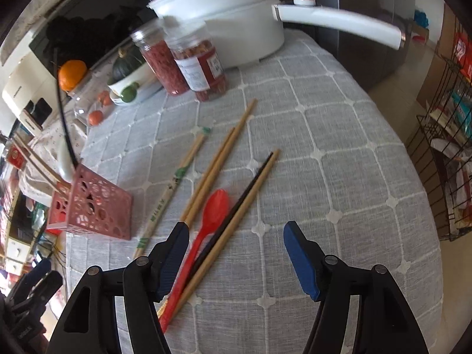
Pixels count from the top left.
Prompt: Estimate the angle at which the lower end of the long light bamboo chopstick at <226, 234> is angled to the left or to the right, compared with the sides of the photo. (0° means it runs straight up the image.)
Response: Left by 33 degrees.

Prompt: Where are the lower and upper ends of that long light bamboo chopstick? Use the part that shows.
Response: <170, 315> and <279, 149>

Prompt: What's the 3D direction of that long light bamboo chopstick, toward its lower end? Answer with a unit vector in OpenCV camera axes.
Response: x=-0.54, y=0.81, z=-0.25

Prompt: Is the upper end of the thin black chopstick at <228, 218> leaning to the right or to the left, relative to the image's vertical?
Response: Right.

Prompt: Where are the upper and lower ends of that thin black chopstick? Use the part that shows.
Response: <272, 152> and <182, 283>

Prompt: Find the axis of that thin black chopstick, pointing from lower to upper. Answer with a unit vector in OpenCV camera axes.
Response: x=0.55, y=-0.79, z=0.26

